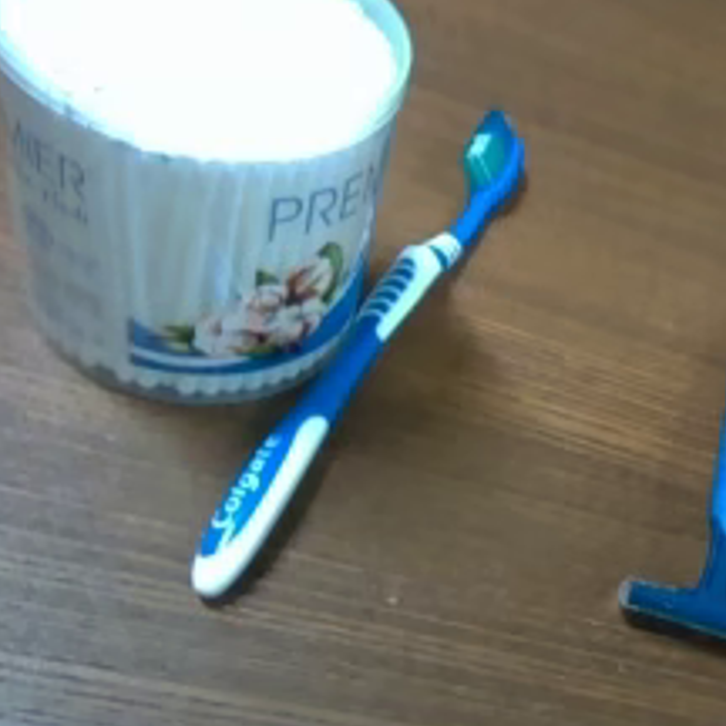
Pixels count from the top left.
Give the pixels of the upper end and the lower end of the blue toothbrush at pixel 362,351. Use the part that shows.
529,134 and 183,586
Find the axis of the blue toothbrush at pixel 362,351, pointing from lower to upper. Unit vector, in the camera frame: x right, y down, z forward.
x=0.44, y=-0.62, z=0.65
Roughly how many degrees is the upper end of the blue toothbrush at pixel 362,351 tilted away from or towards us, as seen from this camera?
Away by 44 deg
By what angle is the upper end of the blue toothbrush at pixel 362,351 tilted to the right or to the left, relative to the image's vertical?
Right by 37 deg
